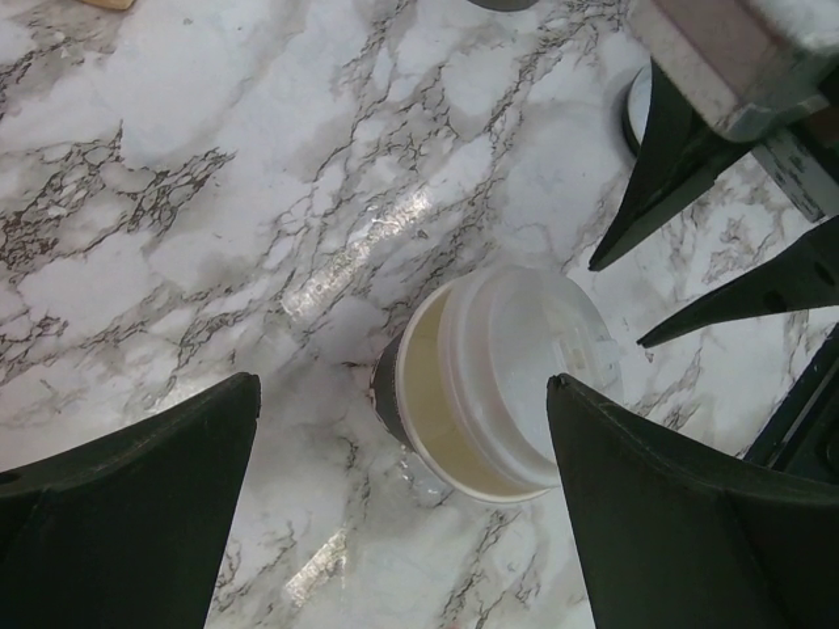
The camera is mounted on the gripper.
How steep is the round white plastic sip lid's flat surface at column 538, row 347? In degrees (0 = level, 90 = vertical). 18°.
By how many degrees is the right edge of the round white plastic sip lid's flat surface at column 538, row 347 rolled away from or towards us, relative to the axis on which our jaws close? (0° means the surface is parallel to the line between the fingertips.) Away from us by 32°.
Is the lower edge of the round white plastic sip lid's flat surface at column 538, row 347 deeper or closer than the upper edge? Closer.
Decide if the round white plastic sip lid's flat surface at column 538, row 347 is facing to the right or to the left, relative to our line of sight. To the right.
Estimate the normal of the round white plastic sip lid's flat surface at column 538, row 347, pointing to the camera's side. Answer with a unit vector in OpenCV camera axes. x=0.52, y=-0.32, z=-0.79
